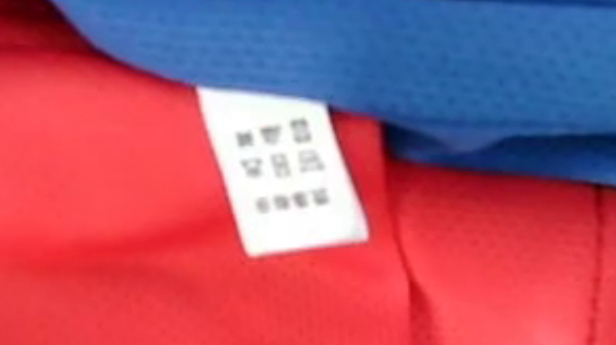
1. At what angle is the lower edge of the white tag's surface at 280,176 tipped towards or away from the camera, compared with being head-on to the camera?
away from the camera by 13 deg
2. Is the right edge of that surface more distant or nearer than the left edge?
nearer
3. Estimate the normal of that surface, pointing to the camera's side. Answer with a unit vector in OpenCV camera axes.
x=-0.31, y=0.21, z=-0.93
